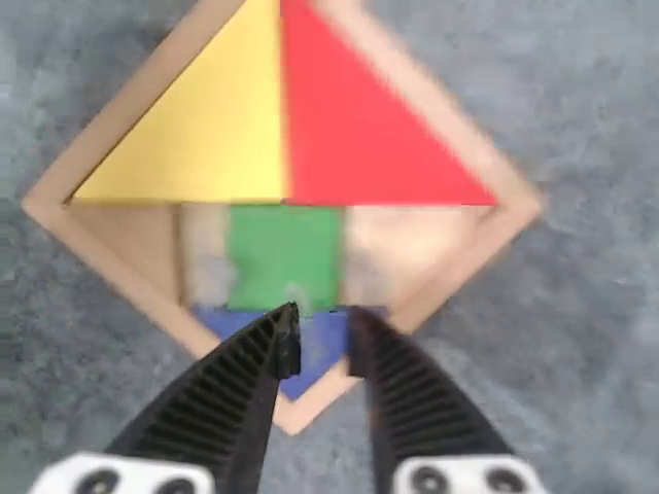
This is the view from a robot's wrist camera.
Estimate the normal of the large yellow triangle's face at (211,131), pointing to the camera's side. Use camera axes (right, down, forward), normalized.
x=0.00, y=0.12, z=-0.99
